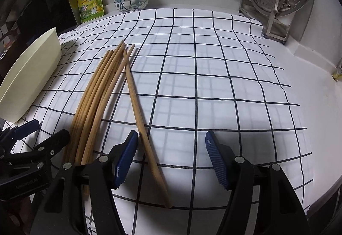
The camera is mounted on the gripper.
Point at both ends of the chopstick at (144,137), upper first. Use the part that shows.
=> (126,64) and (170,207)
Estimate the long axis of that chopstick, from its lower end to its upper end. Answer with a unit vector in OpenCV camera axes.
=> x=-0.35, y=-0.82, z=0.44
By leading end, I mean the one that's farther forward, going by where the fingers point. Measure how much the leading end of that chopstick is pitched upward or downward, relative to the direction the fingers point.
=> 41° up.
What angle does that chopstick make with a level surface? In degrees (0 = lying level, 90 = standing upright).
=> 0°.
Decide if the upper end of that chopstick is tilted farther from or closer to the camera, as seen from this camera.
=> Farther.
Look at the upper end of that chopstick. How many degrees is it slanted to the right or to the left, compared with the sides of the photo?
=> 17° left.
